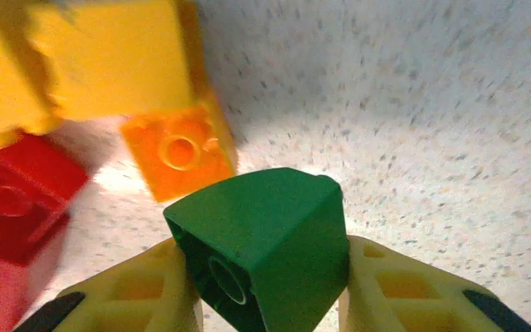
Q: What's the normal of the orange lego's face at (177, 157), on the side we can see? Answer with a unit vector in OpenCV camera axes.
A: x=0.06, y=0.41, z=-0.91
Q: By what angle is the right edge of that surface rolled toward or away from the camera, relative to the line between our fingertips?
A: Away from the camera by 4 degrees.
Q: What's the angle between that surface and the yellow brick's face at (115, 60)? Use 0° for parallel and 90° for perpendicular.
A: 4 degrees.
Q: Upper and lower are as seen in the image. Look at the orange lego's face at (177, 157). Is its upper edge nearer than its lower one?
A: Yes.
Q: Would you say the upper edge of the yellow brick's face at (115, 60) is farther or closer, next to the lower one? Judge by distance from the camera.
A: Closer.
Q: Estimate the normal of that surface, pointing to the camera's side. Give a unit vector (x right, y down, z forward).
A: x=0.01, y=0.46, z=-0.89
